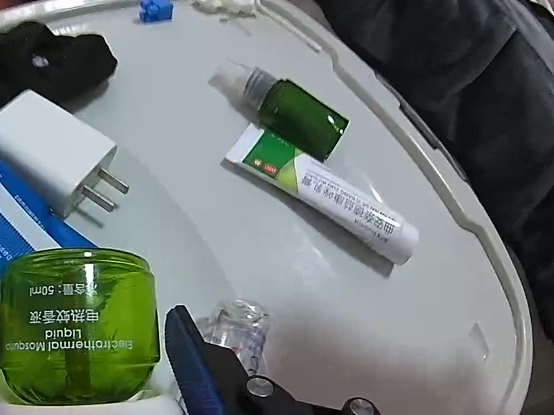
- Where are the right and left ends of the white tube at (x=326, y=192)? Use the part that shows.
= (x=412, y=253) and (x=234, y=137)
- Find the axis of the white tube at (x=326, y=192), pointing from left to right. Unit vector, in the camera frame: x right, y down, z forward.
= x=0.86, y=0.51, z=-0.06
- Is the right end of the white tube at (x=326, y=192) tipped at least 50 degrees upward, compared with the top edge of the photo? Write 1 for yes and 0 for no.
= 0
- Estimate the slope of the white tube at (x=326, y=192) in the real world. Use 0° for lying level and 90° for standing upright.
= 8 degrees.
